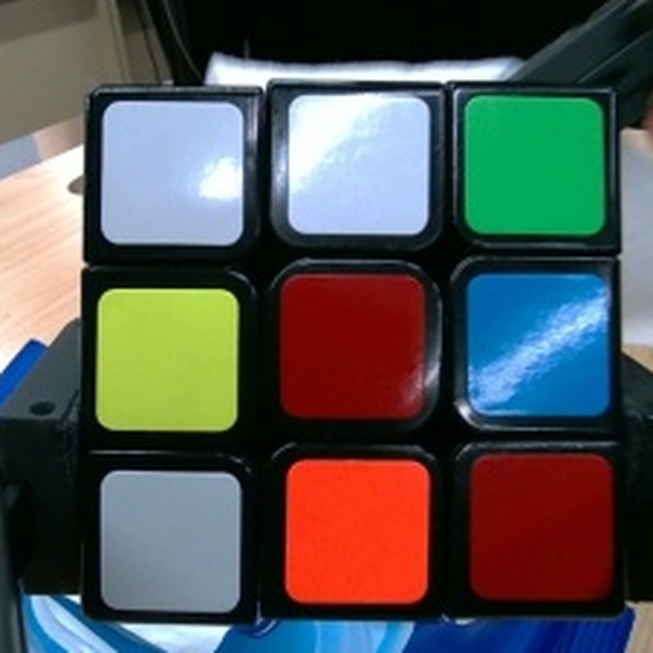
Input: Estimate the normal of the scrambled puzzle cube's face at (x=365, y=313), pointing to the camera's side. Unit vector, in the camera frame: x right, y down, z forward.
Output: x=0.06, y=0.00, z=-1.00
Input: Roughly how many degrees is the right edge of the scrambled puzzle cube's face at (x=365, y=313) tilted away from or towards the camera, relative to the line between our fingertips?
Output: 3 degrees towards
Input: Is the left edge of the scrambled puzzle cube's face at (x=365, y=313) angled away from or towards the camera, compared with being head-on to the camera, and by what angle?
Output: 7 degrees towards
